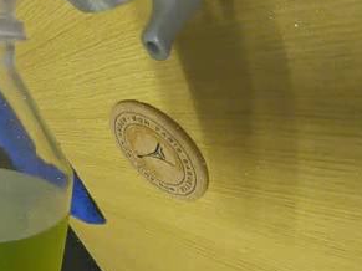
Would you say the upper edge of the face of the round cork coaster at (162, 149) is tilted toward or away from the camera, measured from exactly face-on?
Toward the camera.
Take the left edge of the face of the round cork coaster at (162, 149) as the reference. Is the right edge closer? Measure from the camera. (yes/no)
Yes.
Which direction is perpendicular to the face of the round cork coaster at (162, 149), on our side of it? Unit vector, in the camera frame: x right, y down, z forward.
(-0.60, 0.60, -0.53)
